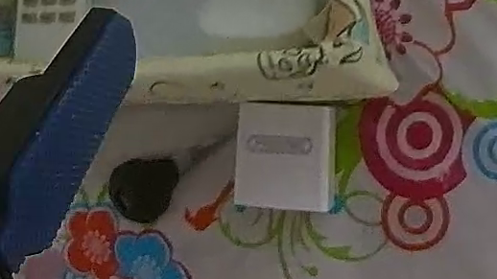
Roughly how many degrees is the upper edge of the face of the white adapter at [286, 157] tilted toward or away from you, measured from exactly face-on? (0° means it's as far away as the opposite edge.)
3 degrees toward
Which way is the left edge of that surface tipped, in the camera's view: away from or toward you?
away
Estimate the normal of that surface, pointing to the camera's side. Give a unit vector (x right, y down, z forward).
(-0.26, 0.02, -0.97)
